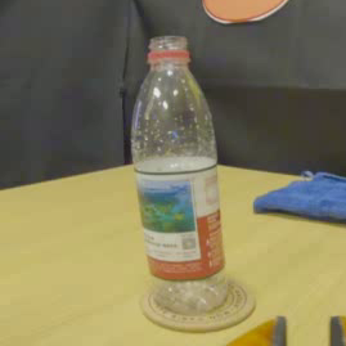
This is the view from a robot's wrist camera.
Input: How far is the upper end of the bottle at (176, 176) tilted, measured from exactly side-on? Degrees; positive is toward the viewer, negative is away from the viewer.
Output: 5
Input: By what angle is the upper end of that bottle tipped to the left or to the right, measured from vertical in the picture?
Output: 4° left
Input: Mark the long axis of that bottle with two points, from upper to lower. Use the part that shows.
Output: (172, 36) and (194, 316)
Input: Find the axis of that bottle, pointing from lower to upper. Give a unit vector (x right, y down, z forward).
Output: x=-0.06, y=-1.00, z=-0.07
